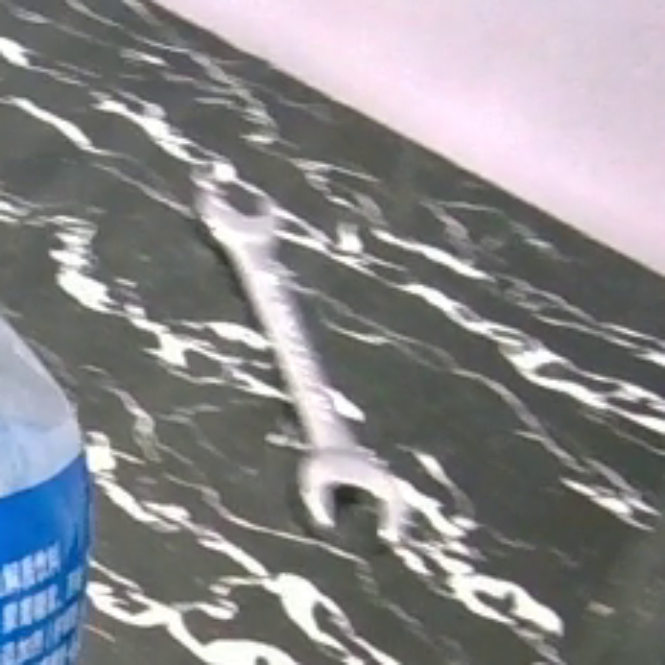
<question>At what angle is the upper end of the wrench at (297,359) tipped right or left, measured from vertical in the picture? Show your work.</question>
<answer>Ends: upper (220,164); lower (373,551)
Result: Left by 22°.</answer>
